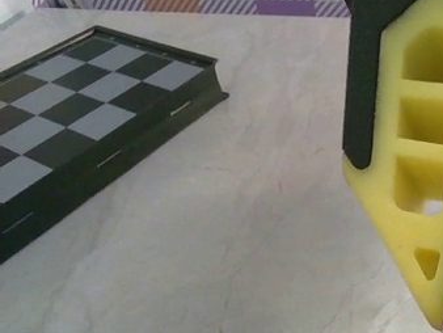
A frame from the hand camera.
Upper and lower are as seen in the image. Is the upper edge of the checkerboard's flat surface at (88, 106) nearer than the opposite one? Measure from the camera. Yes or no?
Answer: No.
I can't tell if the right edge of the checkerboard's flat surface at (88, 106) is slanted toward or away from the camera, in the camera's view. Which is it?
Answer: Toward.
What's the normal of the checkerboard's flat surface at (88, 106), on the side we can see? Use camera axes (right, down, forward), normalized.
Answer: x=-0.26, y=-0.75, z=-0.60
